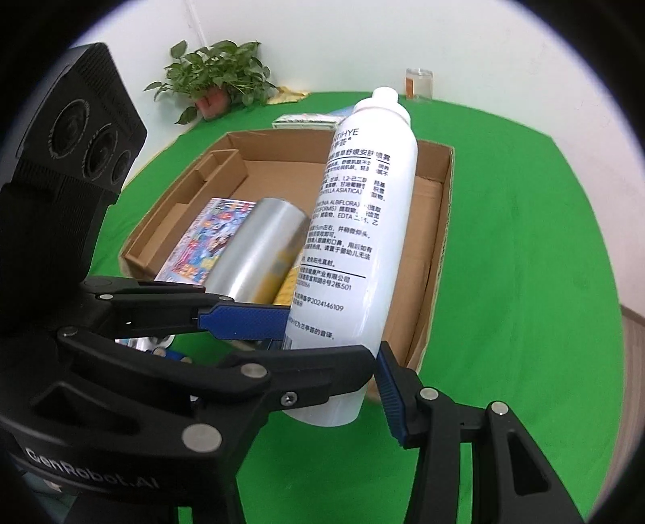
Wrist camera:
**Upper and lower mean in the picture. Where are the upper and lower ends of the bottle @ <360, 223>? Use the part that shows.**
<385, 86> and <328, 361>

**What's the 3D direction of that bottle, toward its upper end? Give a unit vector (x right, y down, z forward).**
(0.23, -0.97, 0.13)

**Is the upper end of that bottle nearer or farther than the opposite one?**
Farther

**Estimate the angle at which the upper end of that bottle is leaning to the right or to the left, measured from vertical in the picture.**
Right by 12 degrees

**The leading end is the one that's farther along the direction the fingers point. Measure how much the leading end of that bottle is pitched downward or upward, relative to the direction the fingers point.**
Up by 72 degrees

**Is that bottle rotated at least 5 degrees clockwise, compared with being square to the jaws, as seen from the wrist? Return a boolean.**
True

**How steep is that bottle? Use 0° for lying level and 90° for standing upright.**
25 degrees

